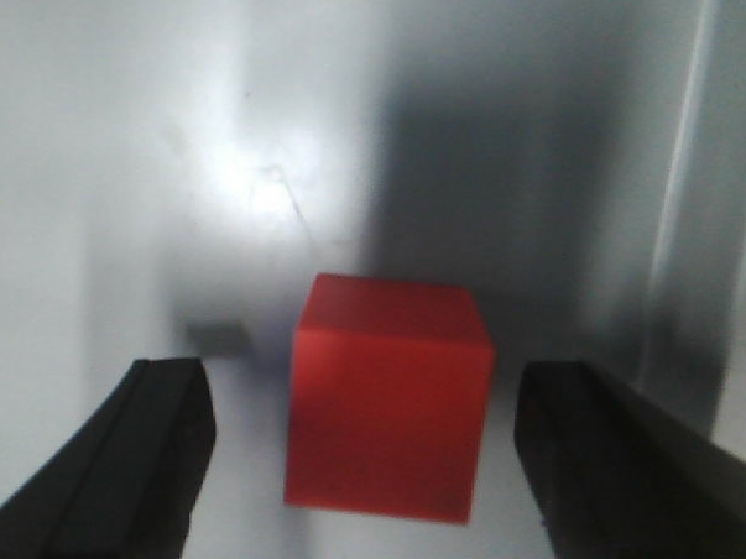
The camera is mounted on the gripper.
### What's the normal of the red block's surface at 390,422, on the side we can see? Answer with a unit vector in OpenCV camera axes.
(-0.02, 0.25, -0.97)

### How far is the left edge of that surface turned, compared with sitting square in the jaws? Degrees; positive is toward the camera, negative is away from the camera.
-4

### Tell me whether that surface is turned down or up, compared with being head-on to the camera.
down

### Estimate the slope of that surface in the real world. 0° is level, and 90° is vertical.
3 deg

